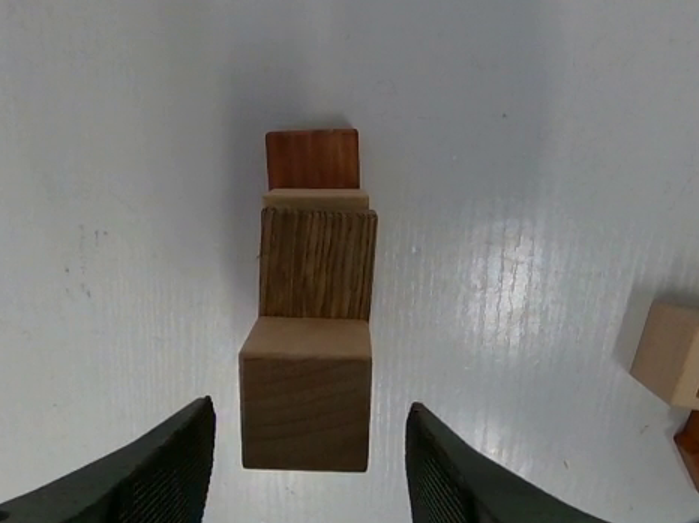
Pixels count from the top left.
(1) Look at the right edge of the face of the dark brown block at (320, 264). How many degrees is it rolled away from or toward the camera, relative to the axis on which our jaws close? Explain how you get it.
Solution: Normal (right, down, forward): [0.03, 0.16, -0.99]
Line between the fingertips: [1.00, 0.01, 0.02]
Result: Away by 1 degree.
